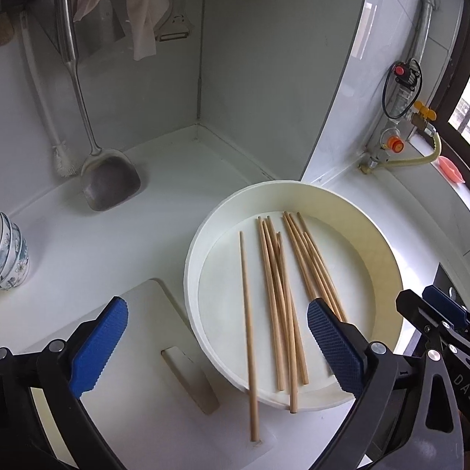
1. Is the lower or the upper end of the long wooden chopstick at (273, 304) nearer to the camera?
Lower
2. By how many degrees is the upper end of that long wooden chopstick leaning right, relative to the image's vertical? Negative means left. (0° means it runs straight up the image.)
-8
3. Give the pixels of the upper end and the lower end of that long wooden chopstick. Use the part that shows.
(259, 217) and (282, 390)
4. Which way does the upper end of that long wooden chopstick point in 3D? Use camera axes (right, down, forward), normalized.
x=-0.09, y=-0.85, z=0.53
